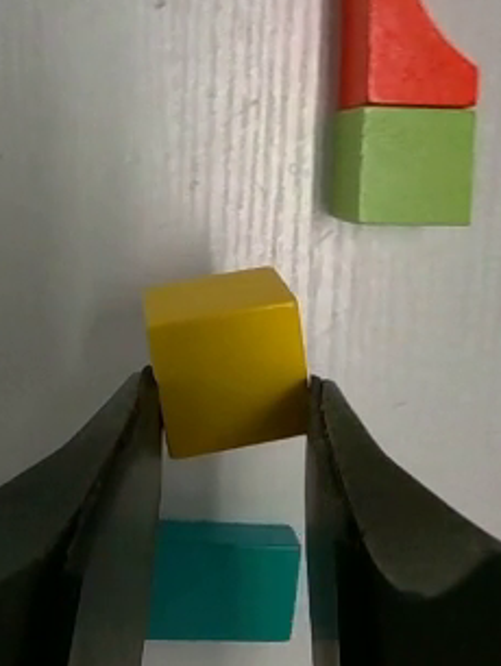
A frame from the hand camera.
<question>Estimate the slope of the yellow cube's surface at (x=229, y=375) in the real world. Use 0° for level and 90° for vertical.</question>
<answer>5°.</answer>
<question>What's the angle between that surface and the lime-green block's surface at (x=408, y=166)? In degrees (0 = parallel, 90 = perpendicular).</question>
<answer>6°.</answer>
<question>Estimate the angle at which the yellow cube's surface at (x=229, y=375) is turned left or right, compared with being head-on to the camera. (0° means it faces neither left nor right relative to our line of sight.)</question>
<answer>6° right.</answer>
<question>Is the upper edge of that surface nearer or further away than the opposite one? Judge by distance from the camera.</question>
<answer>Nearer.</answer>
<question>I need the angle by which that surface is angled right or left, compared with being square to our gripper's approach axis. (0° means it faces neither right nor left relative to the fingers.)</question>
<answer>11° right.</answer>
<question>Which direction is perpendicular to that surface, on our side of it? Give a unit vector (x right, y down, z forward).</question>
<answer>x=0.13, y=0.28, z=-0.95</answer>
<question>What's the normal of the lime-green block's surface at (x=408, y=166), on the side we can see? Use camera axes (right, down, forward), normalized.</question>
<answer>x=0.13, y=0.19, z=-0.97</answer>
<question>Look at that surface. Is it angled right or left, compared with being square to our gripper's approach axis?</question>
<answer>Right.</answer>
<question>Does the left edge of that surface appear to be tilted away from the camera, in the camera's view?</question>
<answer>No.</answer>
